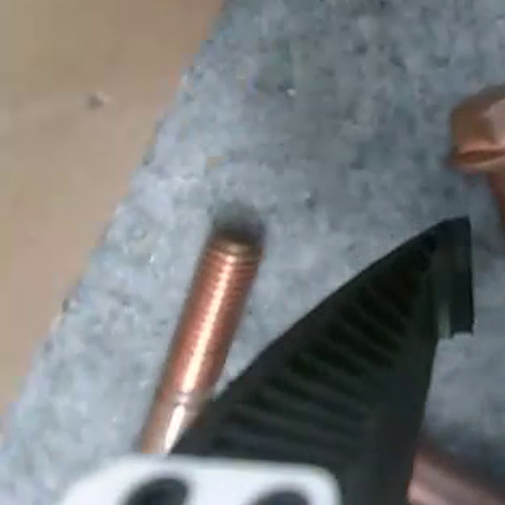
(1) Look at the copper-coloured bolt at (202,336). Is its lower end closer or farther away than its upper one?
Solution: Farther away.
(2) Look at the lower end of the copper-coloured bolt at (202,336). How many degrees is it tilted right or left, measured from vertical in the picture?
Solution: Left by 18°.
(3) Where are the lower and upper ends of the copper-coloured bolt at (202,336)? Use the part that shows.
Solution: (163,456) and (239,228)
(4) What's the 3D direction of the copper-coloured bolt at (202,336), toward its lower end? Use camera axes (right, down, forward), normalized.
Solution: (-0.26, 0.90, 0.35)
